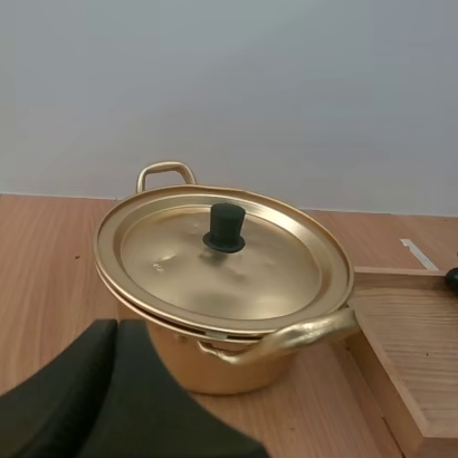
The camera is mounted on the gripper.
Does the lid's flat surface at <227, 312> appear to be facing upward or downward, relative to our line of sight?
Upward
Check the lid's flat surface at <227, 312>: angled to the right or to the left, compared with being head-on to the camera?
To the right
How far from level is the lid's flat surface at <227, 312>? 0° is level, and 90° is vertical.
1°
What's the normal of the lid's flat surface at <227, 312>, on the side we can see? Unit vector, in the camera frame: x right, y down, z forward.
[0.16, -0.86, -0.49]
